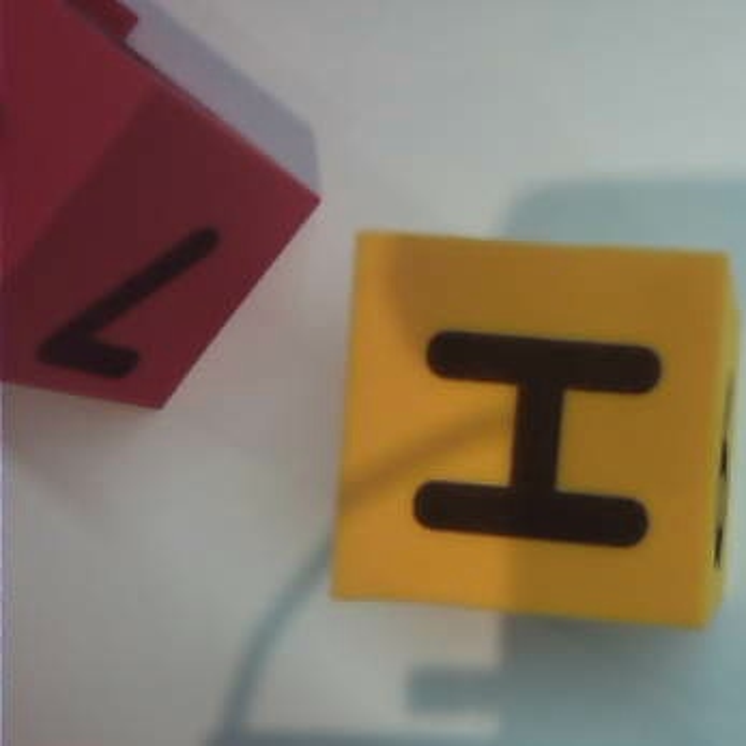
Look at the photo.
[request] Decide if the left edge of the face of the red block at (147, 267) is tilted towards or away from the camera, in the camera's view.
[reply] Towards the camera
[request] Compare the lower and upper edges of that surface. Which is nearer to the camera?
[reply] The upper edge
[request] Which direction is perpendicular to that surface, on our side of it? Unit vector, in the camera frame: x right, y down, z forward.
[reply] [0.68, 0.60, -0.42]
